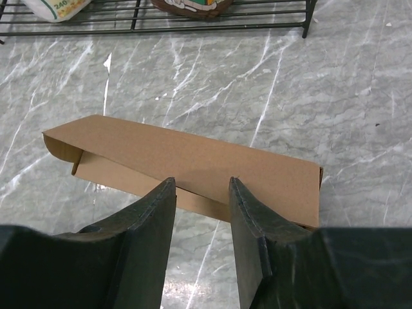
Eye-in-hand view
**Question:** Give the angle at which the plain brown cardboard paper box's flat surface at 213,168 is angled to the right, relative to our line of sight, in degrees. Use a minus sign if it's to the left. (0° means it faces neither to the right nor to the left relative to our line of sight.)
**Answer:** 2

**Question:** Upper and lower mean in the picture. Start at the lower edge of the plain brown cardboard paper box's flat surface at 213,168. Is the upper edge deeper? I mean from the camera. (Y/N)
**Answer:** Y

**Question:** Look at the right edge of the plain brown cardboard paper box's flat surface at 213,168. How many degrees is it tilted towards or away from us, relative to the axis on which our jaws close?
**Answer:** away from us by 2 degrees

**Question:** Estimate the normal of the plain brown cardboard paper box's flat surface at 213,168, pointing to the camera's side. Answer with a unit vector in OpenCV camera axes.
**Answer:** x=0.01, y=-0.60, z=-0.80

